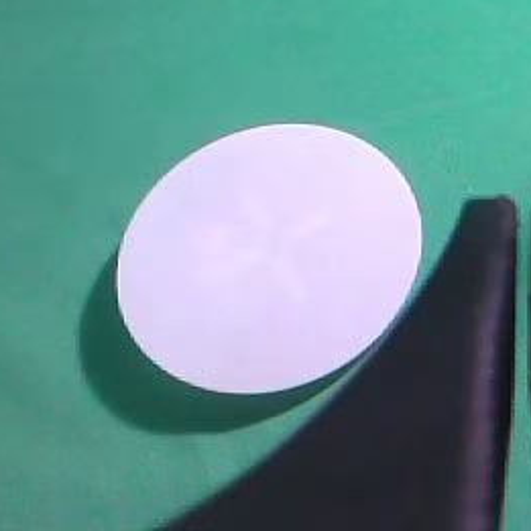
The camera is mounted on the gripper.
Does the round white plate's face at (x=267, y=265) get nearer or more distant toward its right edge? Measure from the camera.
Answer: Nearer.
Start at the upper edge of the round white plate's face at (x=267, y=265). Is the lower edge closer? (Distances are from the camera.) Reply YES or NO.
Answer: YES
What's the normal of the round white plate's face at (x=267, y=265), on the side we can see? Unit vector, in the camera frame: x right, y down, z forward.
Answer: [-0.21, -0.48, -0.85]
